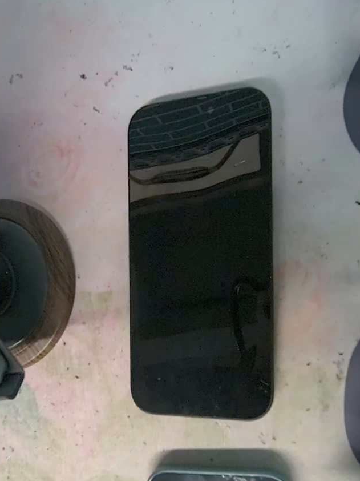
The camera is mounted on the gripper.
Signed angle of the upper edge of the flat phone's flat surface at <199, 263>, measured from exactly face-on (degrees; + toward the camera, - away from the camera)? -6
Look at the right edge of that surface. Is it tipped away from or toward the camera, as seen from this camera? Toward
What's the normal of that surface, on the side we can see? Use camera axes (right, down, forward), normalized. (-0.23, -0.16, -0.96)
